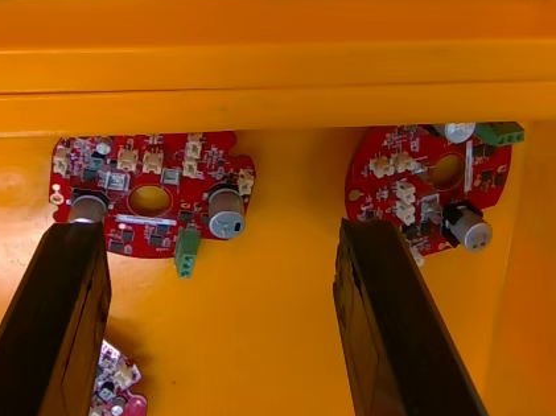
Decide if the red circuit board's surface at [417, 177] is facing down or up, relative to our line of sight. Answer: Down.
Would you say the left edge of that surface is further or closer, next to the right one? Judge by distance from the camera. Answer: Closer.
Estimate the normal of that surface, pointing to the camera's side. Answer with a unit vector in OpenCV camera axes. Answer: (0.34, 0.57, -0.75)
